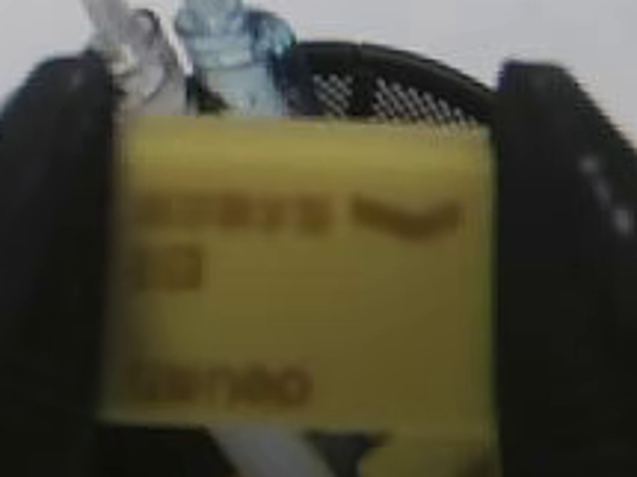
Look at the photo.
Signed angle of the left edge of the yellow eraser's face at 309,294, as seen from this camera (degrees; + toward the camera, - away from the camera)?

-2

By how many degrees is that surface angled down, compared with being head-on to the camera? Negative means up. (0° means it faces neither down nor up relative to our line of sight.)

16

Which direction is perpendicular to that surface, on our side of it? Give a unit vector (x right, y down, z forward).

x=-0.03, y=0.25, z=-0.97

